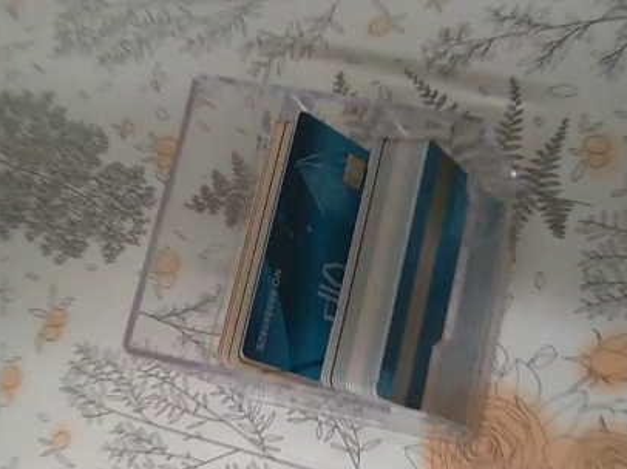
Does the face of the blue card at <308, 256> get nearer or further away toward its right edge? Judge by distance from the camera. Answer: Further away.
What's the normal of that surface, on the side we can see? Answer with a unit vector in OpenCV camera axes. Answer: x=0.60, y=-0.14, z=-0.79
